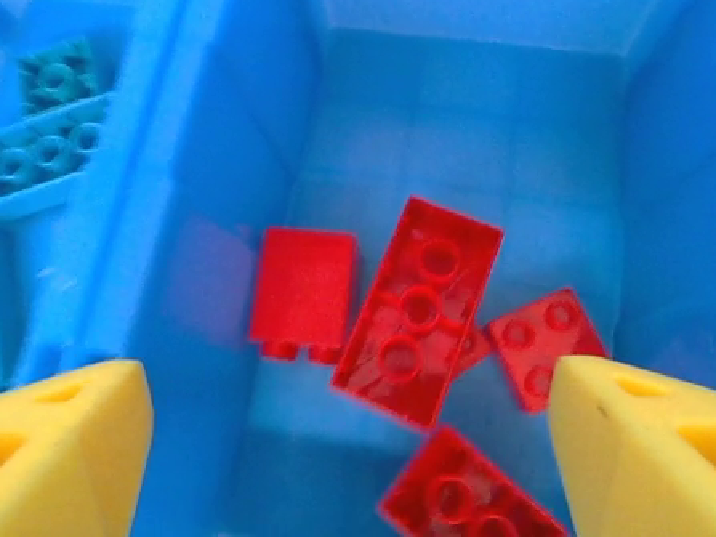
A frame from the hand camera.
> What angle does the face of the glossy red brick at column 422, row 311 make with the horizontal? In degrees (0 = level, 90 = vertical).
4 degrees
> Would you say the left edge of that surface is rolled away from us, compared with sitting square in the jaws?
Yes
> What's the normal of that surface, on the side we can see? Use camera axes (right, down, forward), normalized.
[-0.13, -0.15, -0.98]
